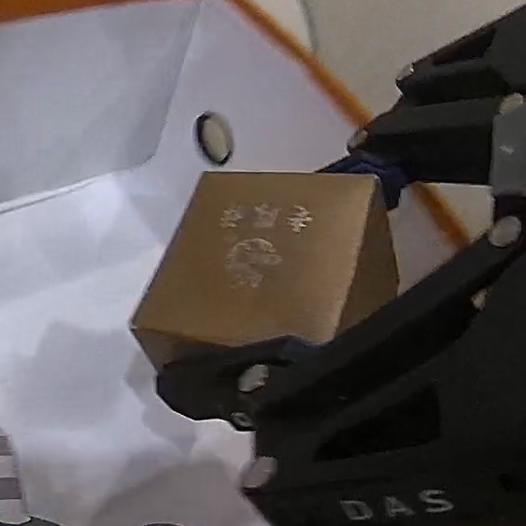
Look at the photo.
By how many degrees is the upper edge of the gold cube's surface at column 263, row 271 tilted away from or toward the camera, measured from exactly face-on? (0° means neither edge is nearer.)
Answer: Away by 40 degrees.
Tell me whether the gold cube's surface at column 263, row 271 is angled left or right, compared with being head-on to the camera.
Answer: Left.
